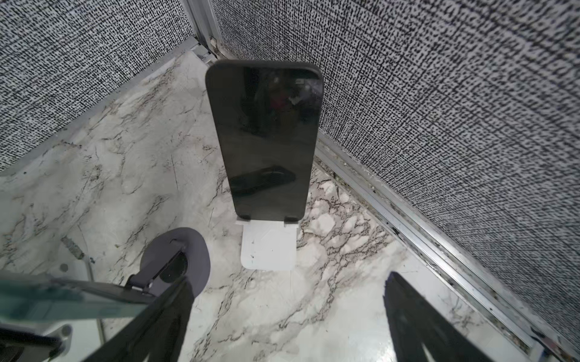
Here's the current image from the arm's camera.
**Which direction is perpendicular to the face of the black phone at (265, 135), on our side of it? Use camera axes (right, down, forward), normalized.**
(-0.01, 0.72, -0.69)

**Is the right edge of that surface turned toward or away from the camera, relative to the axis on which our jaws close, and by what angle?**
3° toward the camera.

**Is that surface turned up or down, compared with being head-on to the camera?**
Down.

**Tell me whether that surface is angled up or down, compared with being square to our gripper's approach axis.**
Down.

